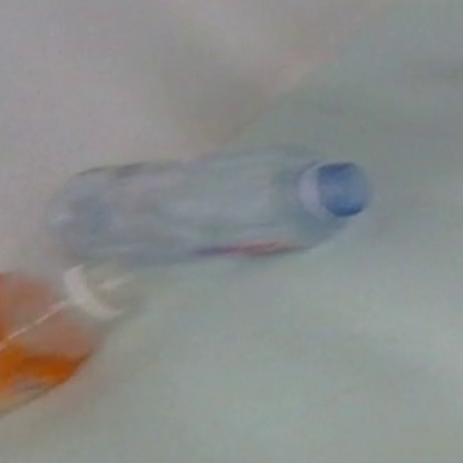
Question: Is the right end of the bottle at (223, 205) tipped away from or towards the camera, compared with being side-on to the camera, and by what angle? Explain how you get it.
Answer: Ends: right (369, 189); left (49, 224)
Axis, left to right (right, down, forward): [0.76, -0.12, -0.64]
Result: 40 degrees towards the camera.

